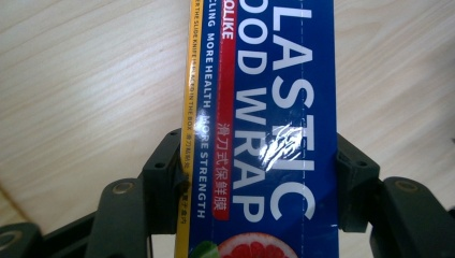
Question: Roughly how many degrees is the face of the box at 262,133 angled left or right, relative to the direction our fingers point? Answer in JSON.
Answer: {"direction": "right", "degrees": 2}

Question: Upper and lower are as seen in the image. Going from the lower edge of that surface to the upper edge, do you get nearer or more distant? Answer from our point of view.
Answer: more distant

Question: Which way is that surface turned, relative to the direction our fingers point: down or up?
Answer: up

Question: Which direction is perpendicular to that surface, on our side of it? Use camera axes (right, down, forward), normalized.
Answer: (0.02, -0.17, -0.98)

